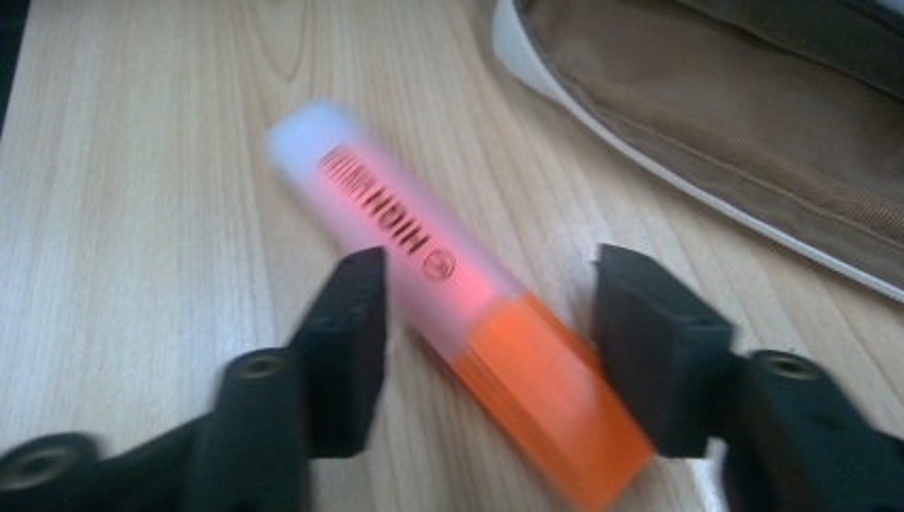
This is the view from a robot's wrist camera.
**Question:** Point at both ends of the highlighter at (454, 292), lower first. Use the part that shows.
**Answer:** (629, 482) and (290, 113)

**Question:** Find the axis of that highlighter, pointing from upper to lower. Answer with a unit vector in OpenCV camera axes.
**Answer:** [0.65, 0.69, -0.31]

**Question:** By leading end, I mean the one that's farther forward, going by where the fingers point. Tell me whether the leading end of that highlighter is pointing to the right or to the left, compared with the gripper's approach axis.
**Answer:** Left.

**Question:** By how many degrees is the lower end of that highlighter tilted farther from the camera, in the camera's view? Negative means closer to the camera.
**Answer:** -19

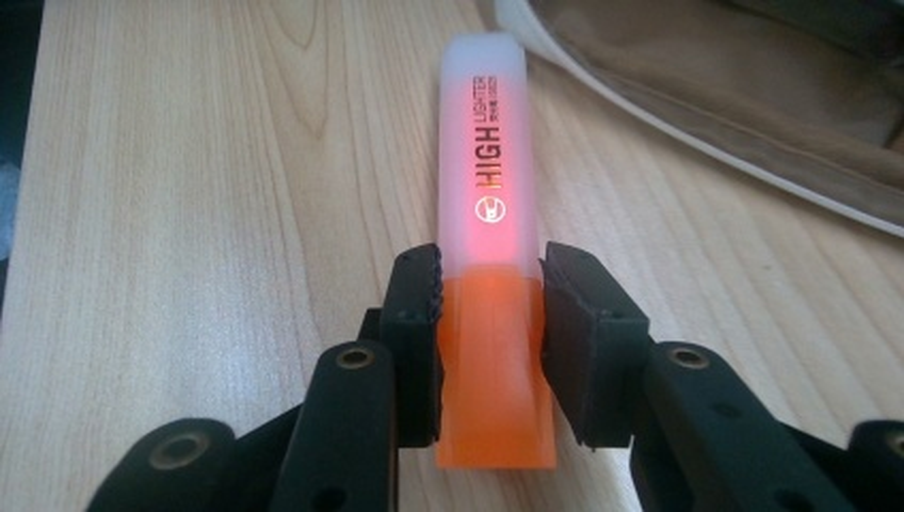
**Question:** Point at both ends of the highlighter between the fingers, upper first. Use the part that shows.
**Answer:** (483, 33) and (495, 468)

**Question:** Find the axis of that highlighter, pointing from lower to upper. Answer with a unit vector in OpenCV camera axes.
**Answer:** [0.01, -0.88, 0.47]

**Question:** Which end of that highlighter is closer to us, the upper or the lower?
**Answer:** Lower.

